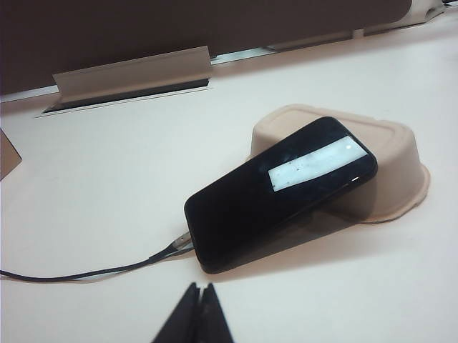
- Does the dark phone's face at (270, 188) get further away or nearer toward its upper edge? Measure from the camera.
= Further away
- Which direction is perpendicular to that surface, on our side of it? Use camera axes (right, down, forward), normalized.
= [-0.44, -0.55, -0.71]
